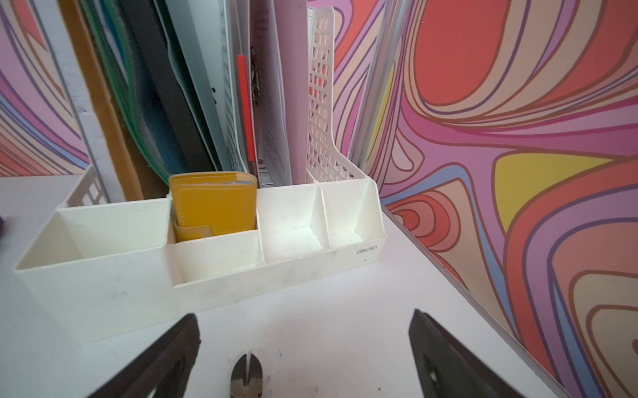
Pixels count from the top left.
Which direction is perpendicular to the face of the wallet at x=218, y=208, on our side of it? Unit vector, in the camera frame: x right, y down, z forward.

(0.36, 0.51, -0.78)

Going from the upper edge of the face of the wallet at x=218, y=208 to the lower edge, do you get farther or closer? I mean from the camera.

Farther.

